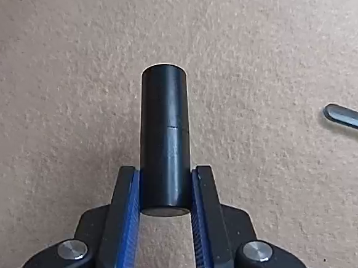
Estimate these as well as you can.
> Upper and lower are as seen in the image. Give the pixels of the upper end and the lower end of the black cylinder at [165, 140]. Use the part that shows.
[165, 64] and [165, 216]
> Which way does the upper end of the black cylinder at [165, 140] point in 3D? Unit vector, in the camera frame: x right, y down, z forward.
x=-0.02, y=-0.91, z=0.41
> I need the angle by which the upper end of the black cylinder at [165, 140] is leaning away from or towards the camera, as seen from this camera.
Away from the camera by 25 deg
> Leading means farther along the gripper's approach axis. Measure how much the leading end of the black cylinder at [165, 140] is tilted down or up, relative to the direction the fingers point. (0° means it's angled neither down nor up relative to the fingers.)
Up by 42 deg
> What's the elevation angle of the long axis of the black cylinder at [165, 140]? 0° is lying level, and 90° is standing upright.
8 deg
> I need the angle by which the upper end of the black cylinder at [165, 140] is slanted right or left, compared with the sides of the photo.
0 deg
